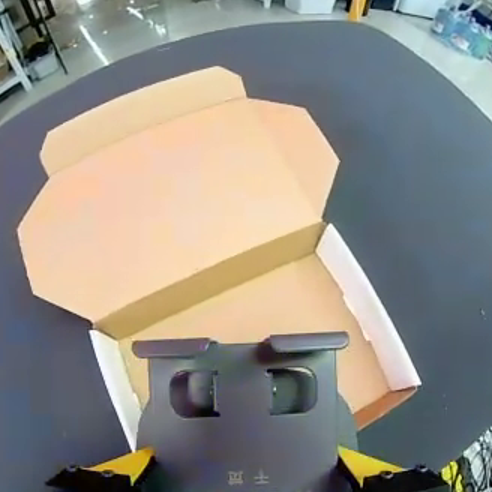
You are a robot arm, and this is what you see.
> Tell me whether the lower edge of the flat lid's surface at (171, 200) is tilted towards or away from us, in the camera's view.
towards
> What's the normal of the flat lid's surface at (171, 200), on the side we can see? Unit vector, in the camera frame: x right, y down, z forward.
[0.11, -0.29, -0.95]
